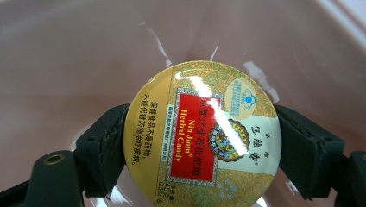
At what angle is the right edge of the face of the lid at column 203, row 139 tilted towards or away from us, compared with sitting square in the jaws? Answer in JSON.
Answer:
{"direction": "none", "degrees": 0}
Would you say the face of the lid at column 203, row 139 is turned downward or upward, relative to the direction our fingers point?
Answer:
Up
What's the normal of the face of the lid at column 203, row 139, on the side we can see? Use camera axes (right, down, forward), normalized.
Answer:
x=0.01, y=-0.13, z=-0.99
